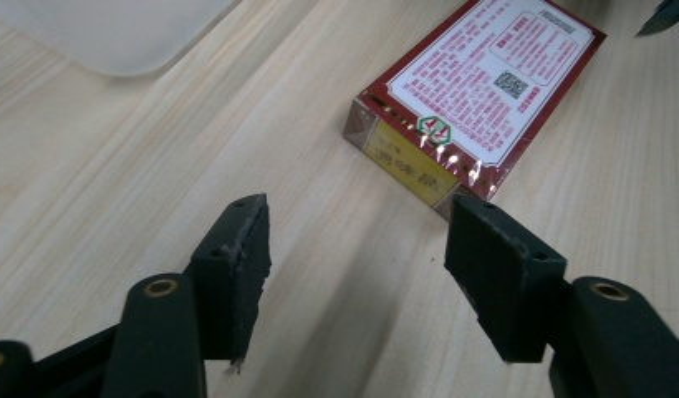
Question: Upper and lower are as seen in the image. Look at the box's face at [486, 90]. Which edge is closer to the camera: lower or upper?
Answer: Lower

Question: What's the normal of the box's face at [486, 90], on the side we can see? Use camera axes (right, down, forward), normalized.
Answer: x=0.16, y=-0.38, z=-0.91

